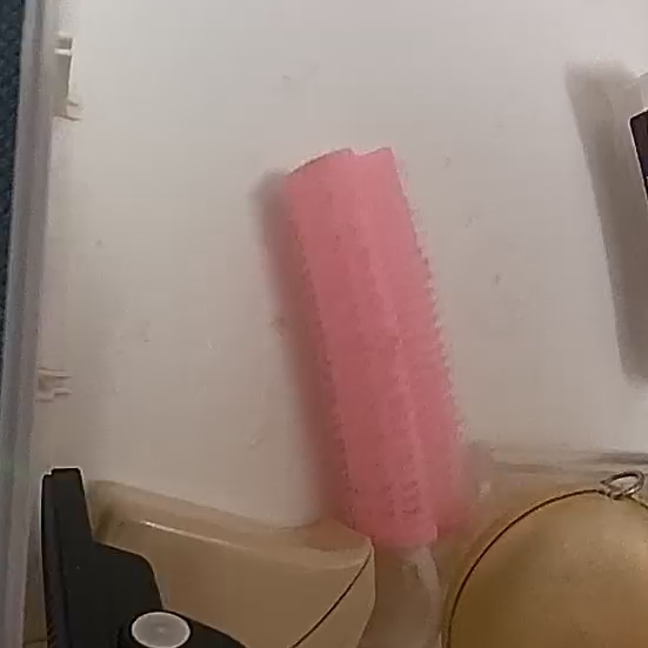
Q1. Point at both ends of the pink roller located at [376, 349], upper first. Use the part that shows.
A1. [335, 151] and [398, 549]

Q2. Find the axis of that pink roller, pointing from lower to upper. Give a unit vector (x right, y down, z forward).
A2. (-0.17, -0.98, 0.03)

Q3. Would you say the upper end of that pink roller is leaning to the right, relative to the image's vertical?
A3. No.

